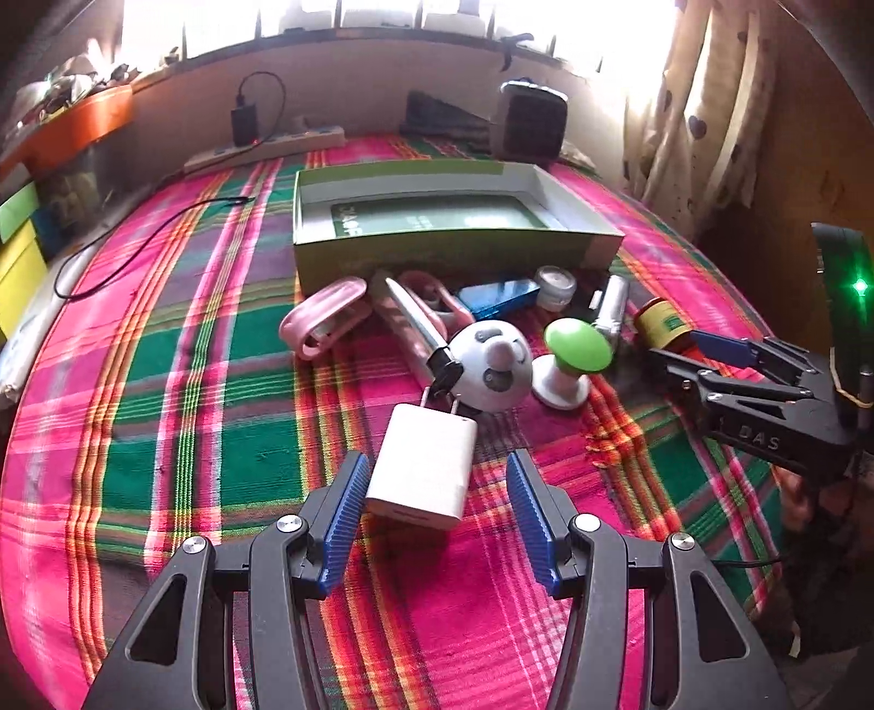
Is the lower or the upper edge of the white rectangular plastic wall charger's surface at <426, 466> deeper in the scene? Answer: the upper edge
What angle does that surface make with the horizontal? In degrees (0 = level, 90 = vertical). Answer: 1 degree
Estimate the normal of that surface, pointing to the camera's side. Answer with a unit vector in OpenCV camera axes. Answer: (0.13, -0.65, -0.75)
